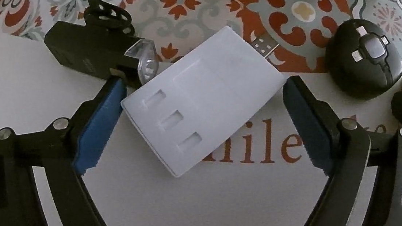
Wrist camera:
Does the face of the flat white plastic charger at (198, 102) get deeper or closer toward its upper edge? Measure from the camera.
deeper
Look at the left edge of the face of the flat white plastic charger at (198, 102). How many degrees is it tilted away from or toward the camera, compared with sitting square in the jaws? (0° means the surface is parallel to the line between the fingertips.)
0 deg
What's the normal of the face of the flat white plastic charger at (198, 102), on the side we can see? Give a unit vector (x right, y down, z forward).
[0.00, -0.19, -0.98]
